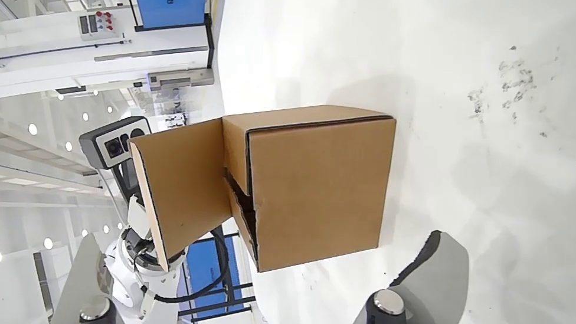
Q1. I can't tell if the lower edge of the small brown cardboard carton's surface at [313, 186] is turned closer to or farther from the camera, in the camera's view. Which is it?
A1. farther from the camera

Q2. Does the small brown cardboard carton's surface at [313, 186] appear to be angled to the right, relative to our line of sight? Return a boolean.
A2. true

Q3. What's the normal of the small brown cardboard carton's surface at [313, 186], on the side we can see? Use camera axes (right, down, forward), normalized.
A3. (0.38, 0.25, -0.89)

